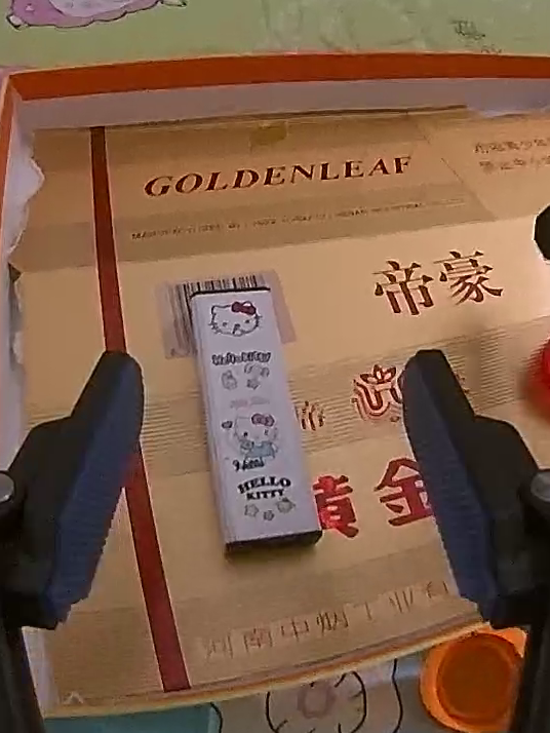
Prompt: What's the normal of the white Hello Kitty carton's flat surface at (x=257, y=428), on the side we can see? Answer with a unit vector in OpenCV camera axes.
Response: x=0.15, y=-0.49, z=-0.86

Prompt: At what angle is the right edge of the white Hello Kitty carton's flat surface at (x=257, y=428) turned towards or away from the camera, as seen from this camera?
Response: 8° away from the camera

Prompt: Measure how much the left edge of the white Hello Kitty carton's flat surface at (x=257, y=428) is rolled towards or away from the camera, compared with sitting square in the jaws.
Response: 8° towards the camera

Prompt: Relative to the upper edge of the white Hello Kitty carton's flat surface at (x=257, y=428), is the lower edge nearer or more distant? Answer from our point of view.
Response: nearer

